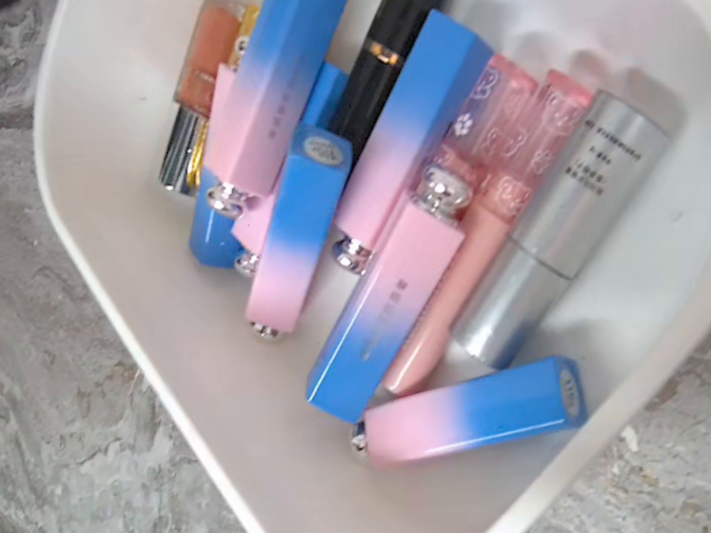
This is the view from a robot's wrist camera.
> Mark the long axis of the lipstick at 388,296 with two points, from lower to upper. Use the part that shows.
324,411 and 456,176
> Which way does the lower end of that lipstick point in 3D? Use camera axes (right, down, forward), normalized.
x=-0.48, y=0.83, z=0.27
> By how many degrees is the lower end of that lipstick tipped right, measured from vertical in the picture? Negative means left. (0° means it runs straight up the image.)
-29
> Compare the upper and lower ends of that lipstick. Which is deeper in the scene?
Lower.
